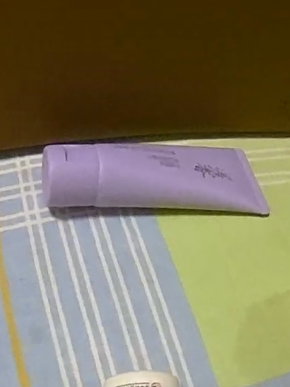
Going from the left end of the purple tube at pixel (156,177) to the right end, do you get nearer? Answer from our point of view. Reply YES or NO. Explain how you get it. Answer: Ends: right (271,183); left (42,177)
Axis, left to right (right, down, forward): [0.92, 0.00, 0.39]
Result: NO
